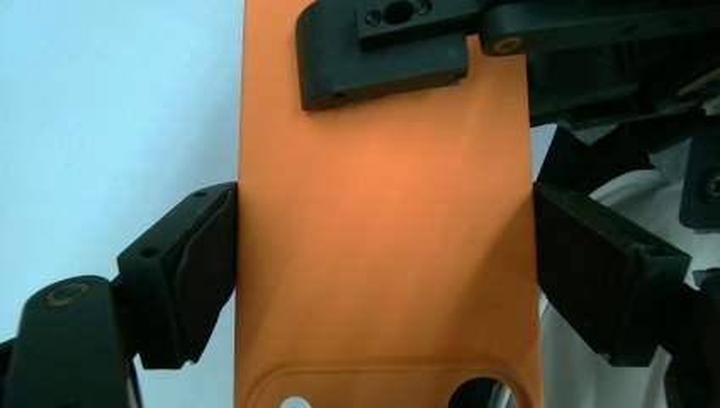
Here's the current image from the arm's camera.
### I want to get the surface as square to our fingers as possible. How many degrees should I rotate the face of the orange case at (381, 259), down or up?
turn it 19 degrees down

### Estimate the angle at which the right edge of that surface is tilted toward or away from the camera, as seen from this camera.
3 degrees away from the camera

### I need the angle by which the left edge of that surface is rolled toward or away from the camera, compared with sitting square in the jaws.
0 degrees

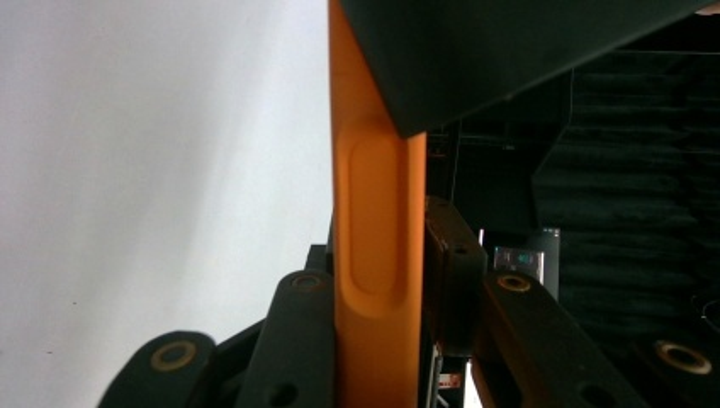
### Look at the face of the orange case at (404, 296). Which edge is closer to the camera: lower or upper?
the upper edge

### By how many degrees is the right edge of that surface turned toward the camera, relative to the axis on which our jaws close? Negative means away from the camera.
1

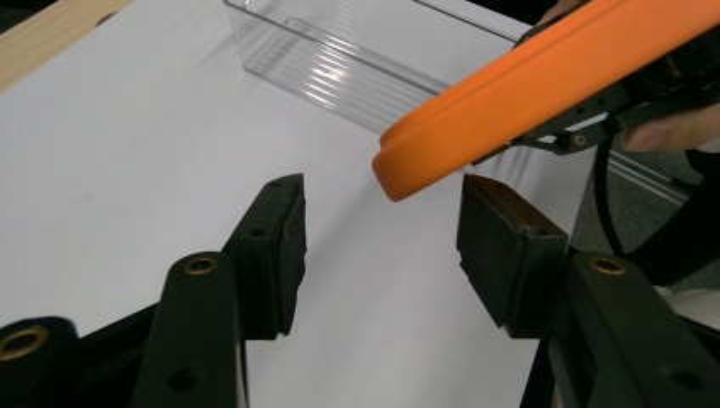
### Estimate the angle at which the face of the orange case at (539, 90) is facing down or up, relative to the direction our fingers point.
6 degrees up

